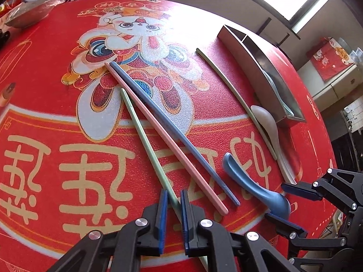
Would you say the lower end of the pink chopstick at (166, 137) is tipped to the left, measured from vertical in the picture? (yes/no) No
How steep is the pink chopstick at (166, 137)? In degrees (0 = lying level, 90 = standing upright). 1°
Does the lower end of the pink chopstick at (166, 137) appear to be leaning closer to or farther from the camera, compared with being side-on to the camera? Closer to the camera
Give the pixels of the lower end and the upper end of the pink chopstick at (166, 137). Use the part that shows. (226, 214) and (105, 62)
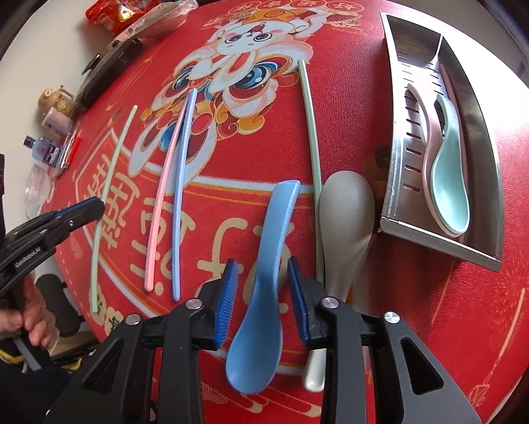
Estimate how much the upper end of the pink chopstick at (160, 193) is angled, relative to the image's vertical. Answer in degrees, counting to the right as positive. 11
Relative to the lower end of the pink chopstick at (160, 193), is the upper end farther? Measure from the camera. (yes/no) Yes
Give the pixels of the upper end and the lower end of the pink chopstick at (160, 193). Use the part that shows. (188, 97) and (149, 292)
